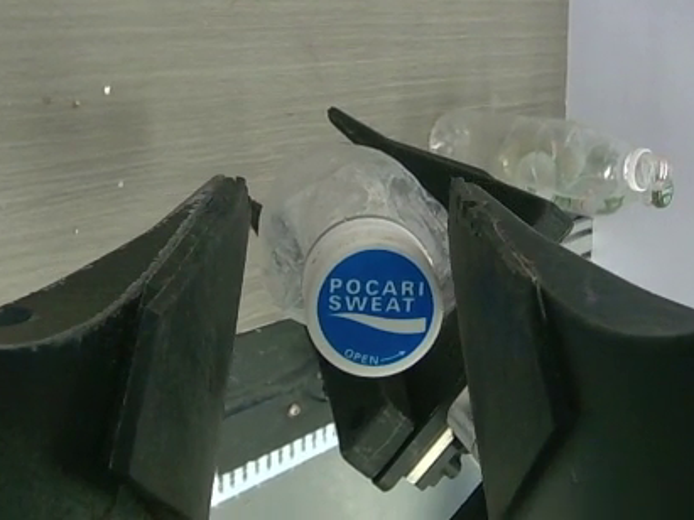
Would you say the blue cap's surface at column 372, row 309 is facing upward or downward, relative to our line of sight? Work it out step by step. Normal (right, down, forward): [-0.02, 0.17, -0.99]
Result: Down.
